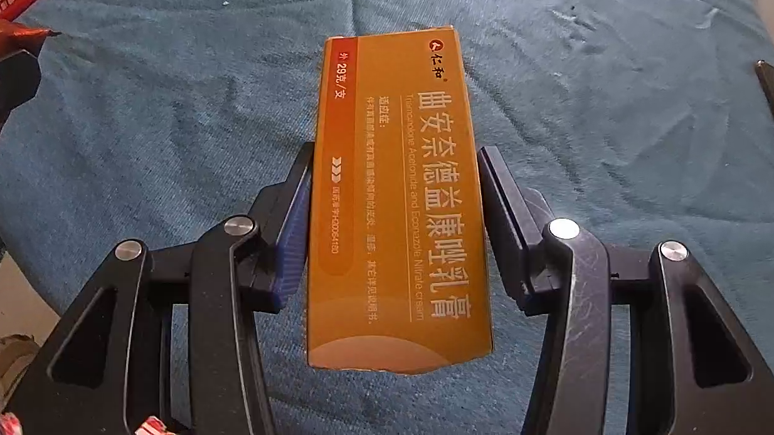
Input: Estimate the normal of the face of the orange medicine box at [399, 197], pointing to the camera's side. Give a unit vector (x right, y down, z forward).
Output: (-0.06, -0.24, -0.97)
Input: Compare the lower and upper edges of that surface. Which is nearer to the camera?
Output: Lower
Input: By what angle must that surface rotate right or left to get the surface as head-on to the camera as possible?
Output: Turn it right by 2 degrees
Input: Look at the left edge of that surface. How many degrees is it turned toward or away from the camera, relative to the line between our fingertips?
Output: Away by 2 degrees
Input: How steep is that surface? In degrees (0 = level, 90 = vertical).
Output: 12 degrees
